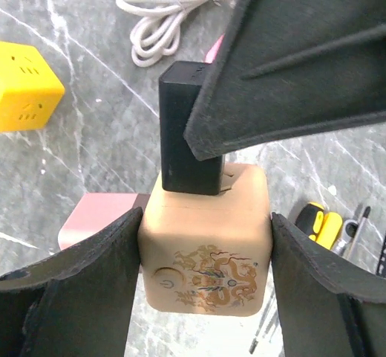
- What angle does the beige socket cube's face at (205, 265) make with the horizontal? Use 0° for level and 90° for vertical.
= 42°
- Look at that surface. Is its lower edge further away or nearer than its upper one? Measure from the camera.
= Further away
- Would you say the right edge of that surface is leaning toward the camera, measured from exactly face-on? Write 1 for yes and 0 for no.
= 1
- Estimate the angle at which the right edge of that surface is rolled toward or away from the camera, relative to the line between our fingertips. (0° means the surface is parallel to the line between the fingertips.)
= Toward by 3°
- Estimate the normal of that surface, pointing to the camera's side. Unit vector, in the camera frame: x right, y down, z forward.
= x=-0.14, y=0.46, z=-0.88
